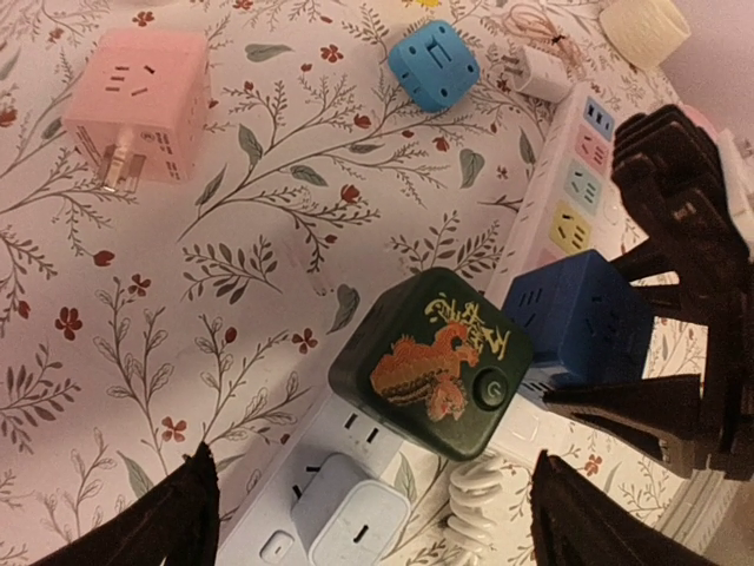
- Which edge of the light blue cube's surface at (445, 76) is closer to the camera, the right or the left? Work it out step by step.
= Normal (right, down, forward): [0.51, 0.01, -0.86]
Result: Left.
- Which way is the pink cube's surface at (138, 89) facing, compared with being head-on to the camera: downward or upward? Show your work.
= Normal (right, down, forward): [0.31, -0.19, -0.93]
Result: Up.
